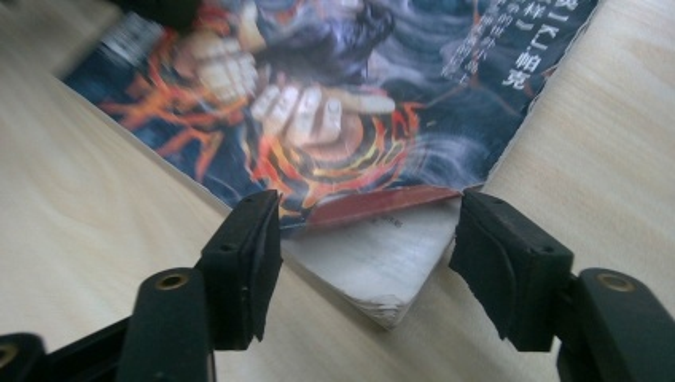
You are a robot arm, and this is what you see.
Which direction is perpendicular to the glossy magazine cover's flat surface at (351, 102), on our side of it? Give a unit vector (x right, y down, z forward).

[-0.13, -0.35, -0.93]

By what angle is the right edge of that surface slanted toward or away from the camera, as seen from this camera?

toward the camera by 7 deg

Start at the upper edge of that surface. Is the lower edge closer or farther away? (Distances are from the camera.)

closer

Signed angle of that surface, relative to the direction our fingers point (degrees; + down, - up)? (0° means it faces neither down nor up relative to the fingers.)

-38

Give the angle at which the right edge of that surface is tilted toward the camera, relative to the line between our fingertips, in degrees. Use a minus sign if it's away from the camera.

8

